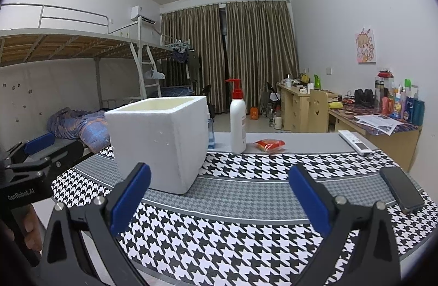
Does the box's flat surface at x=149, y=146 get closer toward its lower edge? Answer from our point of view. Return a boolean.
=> False
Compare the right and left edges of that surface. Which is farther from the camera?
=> The left edge
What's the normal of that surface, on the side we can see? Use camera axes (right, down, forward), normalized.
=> (-0.21, 0.40, -0.89)
